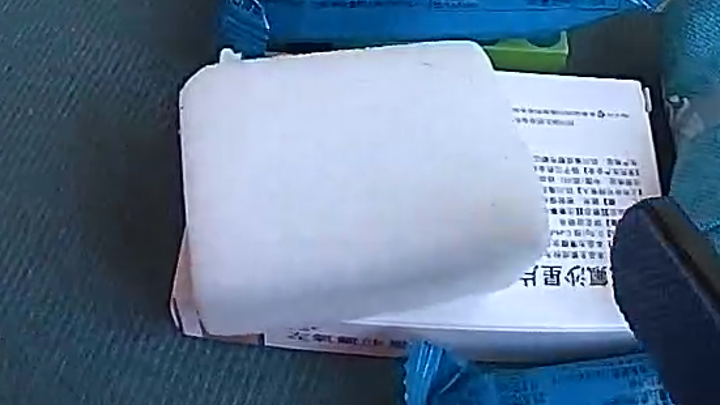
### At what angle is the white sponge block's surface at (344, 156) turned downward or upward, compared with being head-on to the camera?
upward by 25°

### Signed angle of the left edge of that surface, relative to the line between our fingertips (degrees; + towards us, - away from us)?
2

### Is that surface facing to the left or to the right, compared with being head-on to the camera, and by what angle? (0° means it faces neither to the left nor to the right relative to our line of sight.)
to the right by 6°

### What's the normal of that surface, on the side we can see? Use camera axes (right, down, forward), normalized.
x=0.12, y=-0.37, z=-0.92

